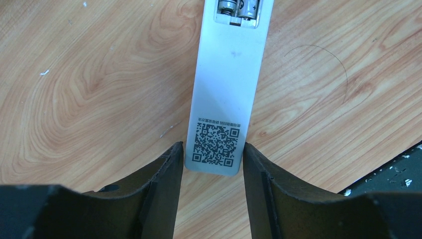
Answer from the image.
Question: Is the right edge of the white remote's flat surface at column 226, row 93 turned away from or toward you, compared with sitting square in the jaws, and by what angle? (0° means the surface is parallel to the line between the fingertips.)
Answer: Toward by 1°

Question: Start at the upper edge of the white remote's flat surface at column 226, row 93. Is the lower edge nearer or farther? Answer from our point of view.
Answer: Farther

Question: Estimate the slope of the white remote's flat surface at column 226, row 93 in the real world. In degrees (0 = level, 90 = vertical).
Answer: 2°

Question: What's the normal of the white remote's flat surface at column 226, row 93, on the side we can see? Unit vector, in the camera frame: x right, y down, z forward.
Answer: (-0.03, 0.28, -0.96)

